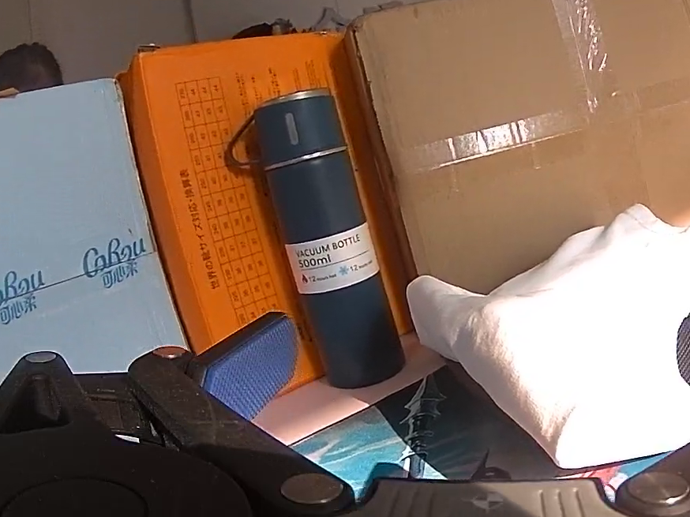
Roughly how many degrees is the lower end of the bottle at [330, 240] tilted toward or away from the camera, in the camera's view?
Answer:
away by 7°
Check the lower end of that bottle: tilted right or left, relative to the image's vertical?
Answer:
right
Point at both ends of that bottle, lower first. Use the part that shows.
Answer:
[371, 385] and [295, 93]
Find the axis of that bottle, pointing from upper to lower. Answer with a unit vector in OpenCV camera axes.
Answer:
x=0.25, y=0.96, z=0.15
